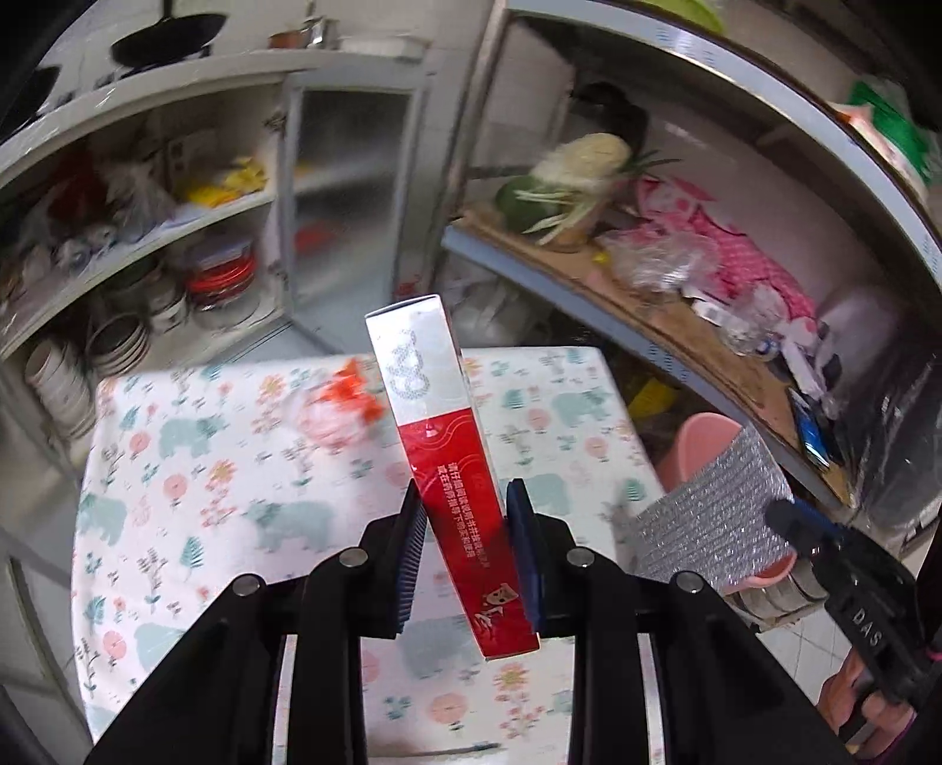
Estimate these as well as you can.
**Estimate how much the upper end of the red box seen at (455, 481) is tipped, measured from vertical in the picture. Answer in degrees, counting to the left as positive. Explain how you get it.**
Ends: upper (406, 300); lower (510, 658)
Result: 16

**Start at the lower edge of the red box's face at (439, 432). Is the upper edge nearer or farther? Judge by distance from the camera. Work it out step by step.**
Normal (right, down, forward): [-0.05, 0.11, -0.99]
Result: Nearer

